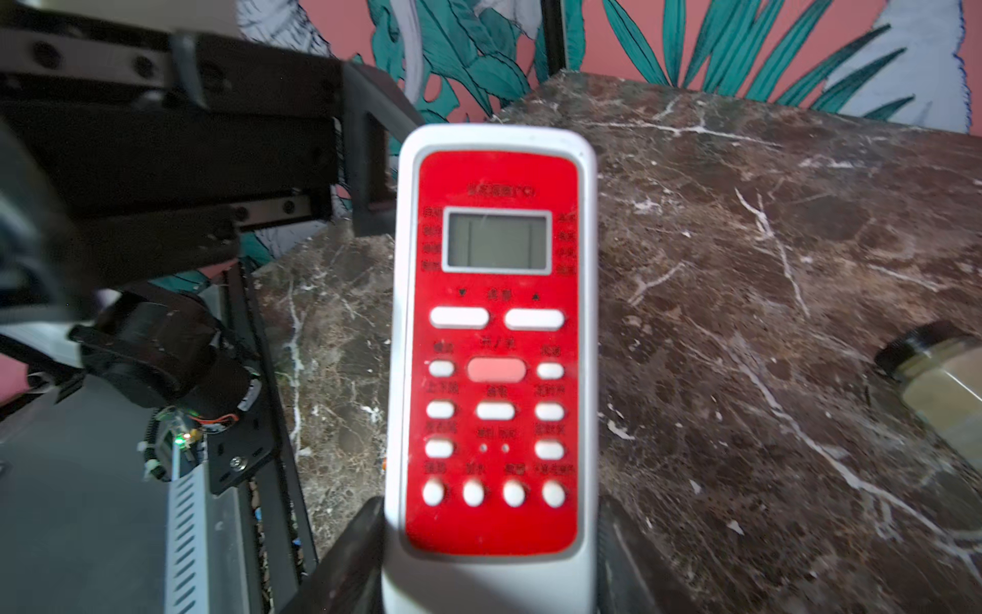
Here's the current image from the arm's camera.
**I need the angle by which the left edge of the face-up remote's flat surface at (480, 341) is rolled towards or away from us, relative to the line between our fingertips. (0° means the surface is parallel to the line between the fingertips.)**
1° towards us

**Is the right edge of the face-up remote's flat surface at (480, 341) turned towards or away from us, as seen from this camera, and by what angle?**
1° away from us

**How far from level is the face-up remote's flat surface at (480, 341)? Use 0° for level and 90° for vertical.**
38°

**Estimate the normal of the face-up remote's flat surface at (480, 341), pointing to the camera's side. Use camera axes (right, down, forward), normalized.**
(0.04, -0.12, -0.99)

